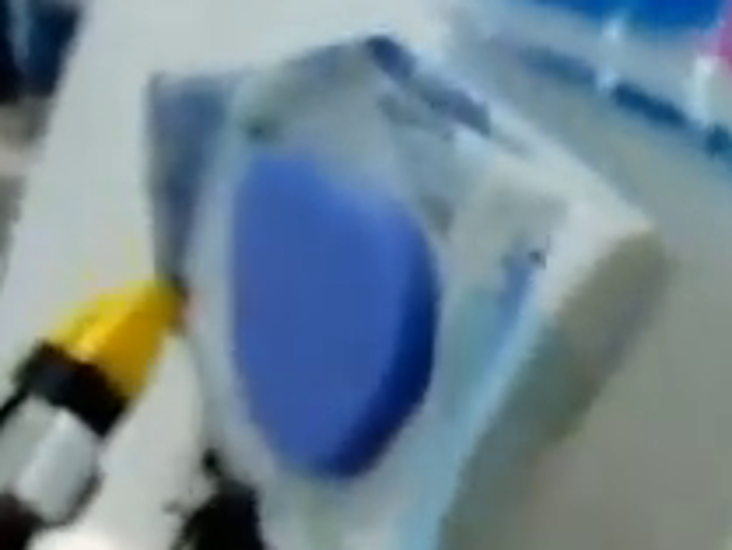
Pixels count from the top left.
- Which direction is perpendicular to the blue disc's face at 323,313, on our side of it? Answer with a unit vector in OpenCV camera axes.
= (-0.82, -0.14, -0.55)
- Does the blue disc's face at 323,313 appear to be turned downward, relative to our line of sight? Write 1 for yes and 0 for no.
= 0
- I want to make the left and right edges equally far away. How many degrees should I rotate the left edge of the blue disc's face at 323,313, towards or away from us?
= Turn it towards us by 59 deg
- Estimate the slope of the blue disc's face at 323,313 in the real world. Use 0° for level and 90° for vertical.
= 4 deg
